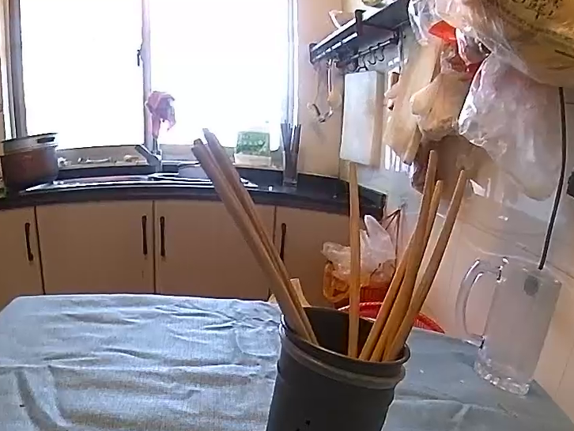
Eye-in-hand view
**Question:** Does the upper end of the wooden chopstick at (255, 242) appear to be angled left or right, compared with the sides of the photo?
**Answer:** left

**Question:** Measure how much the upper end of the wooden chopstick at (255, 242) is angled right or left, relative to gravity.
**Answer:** left by 31°

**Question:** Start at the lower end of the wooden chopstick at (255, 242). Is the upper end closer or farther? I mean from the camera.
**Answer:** closer

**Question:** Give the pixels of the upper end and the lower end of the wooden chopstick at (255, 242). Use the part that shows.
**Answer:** (193, 142) and (309, 347)

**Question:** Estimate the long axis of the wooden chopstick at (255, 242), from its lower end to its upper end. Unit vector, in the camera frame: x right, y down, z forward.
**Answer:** (-0.39, -0.86, -0.34)

